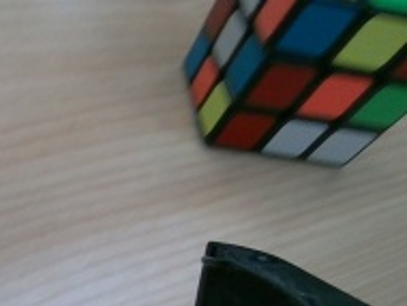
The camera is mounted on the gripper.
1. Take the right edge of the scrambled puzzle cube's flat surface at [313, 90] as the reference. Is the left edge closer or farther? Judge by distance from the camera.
closer
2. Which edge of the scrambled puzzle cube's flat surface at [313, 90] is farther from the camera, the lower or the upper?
lower
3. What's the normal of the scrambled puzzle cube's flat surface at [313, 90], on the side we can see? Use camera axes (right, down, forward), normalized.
x=0.18, y=0.66, z=-0.73
